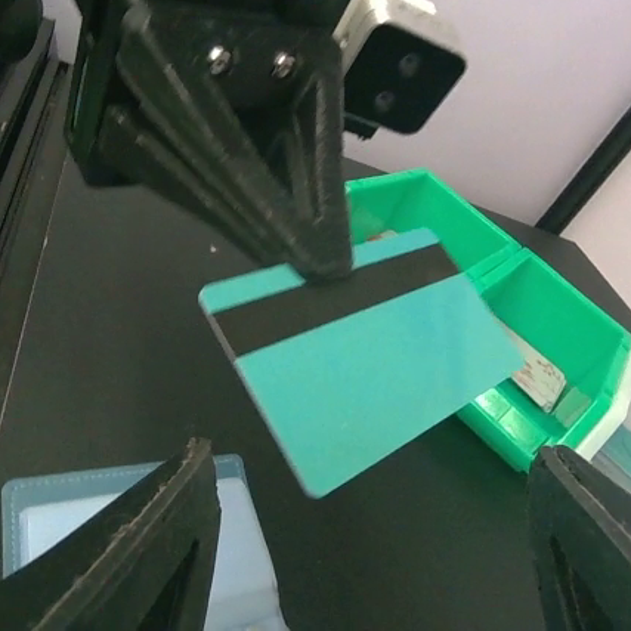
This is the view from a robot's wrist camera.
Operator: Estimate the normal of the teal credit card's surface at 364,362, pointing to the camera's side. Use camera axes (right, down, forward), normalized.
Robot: [0.41, -0.51, -0.76]
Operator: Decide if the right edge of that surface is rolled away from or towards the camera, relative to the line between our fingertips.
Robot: away
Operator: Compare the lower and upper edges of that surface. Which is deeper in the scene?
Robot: upper
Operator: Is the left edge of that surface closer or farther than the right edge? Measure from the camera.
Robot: closer
